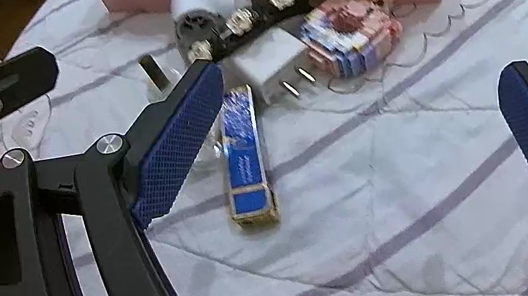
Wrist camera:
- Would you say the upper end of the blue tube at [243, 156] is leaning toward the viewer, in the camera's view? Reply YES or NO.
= NO
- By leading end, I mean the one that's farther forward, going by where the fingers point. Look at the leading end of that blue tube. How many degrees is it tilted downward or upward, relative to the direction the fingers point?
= 20 degrees up
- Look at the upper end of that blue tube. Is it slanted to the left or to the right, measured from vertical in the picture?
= left
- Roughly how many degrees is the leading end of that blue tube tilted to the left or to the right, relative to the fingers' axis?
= 18 degrees left
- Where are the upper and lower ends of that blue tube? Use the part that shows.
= [235, 86] and [255, 224]
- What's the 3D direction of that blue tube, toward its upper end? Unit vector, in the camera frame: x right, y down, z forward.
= x=-0.13, y=-0.86, z=0.50
